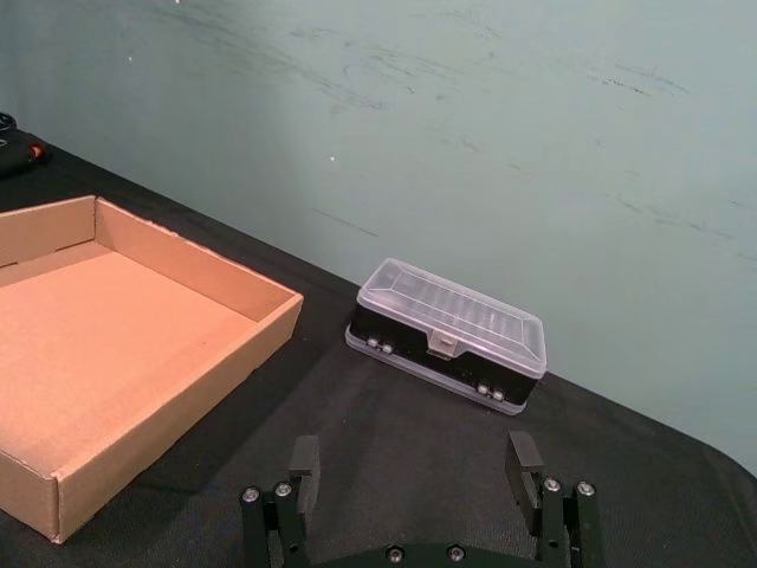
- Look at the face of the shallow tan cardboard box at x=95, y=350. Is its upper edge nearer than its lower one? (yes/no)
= no
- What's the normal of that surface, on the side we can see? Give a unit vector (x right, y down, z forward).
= (0.32, -0.85, -0.42)
